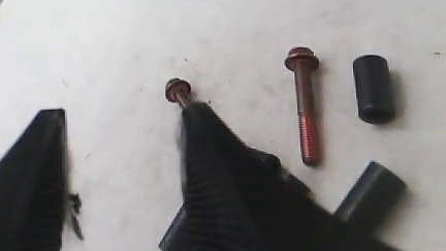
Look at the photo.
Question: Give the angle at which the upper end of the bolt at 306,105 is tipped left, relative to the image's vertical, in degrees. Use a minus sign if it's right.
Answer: 5

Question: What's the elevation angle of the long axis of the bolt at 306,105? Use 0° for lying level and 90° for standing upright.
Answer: 4 degrees

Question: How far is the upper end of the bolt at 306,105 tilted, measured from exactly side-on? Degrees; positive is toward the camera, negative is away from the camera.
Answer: -34

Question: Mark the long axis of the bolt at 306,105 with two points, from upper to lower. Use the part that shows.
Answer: 301,46 and 311,166

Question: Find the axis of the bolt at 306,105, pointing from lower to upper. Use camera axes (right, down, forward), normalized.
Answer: [0.06, -0.85, 0.52]

